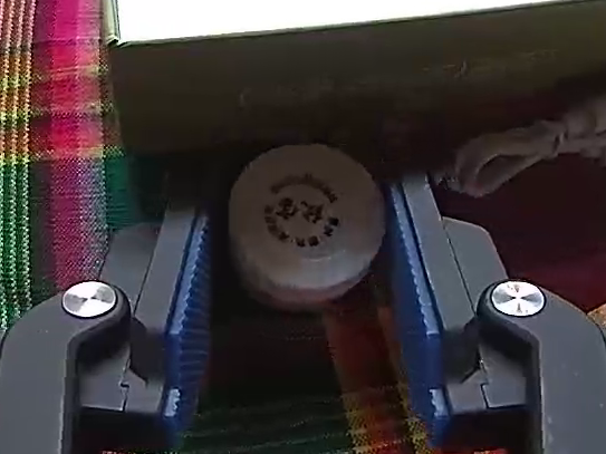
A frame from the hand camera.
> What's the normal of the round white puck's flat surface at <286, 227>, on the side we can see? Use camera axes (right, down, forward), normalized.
(0.02, -0.29, -0.96)
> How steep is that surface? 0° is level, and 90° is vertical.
8 degrees
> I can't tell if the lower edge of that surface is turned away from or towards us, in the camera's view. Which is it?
Towards
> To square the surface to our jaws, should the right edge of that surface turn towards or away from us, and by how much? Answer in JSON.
{"turn": "none", "degrees": 0}
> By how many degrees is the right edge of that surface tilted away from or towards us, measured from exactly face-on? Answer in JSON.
{"direction": "none", "degrees": 0}
